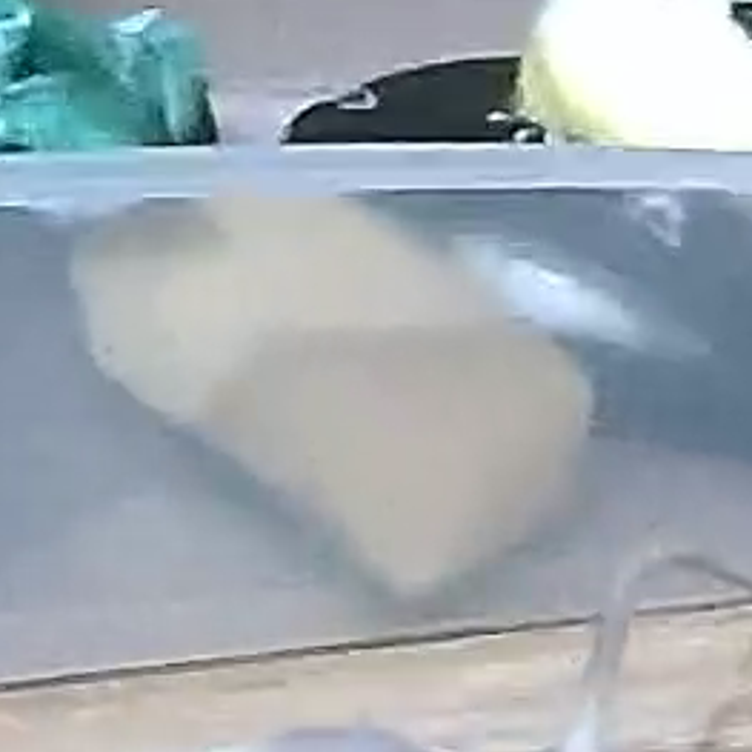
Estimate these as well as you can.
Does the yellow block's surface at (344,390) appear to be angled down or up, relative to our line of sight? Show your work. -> Normal (right, down, forward): [0.38, 0.60, -0.70]
Result: Down
